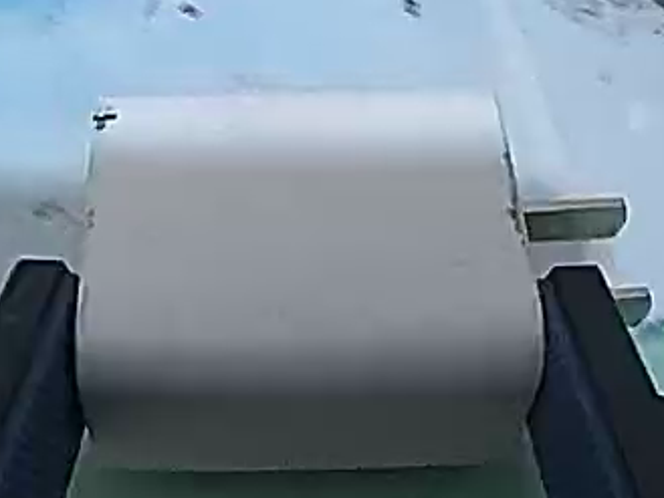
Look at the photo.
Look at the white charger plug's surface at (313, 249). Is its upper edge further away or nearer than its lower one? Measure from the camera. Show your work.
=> Normal (right, down, forward): [0.02, -0.55, -0.83]
Result: further away
